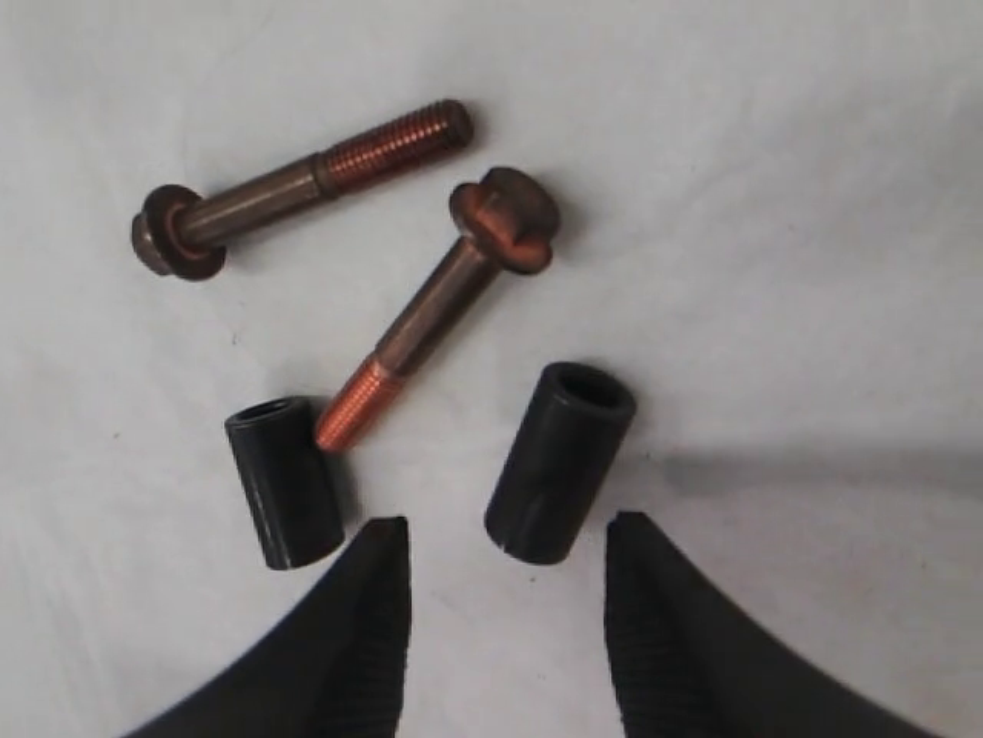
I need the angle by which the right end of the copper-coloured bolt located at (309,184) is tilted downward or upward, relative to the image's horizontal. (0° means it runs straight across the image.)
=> Upward by 23°.
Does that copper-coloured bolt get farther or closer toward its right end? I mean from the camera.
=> Closer.
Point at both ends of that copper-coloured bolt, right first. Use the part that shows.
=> (469,116) and (137,255)
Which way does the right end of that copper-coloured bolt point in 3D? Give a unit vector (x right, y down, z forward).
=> x=0.87, y=-0.22, z=-0.45
